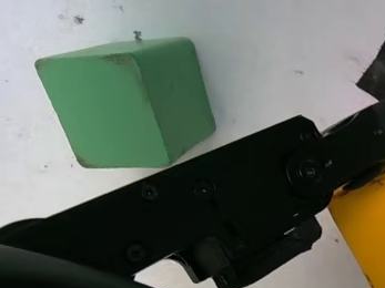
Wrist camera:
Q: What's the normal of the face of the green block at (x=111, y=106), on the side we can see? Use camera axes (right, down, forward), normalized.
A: [-0.46, 0.39, -0.79]
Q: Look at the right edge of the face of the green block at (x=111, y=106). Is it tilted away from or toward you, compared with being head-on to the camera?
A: Toward me
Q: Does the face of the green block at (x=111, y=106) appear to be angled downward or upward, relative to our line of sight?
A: Downward
